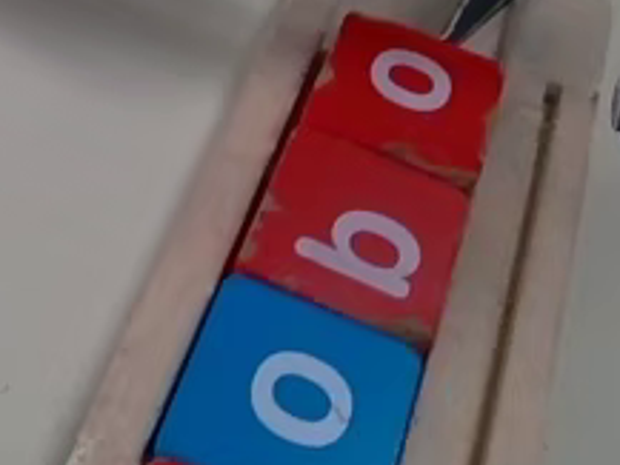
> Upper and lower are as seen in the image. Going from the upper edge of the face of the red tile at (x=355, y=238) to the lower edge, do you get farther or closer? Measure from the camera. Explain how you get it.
Normal (right, down, forward): [0.22, -0.55, -0.80]
Result: Closer.
